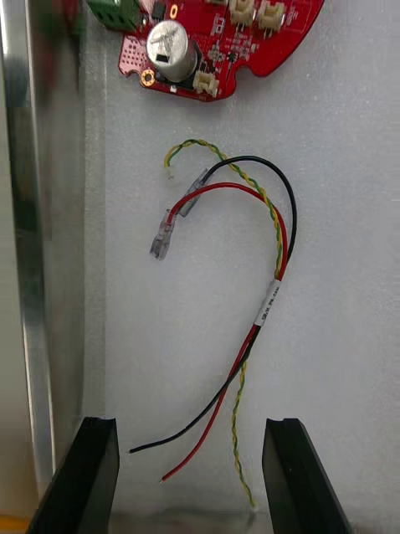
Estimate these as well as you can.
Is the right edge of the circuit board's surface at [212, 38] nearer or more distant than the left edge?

Nearer.

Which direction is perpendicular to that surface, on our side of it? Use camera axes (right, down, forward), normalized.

(-0.24, 0.19, -0.95)

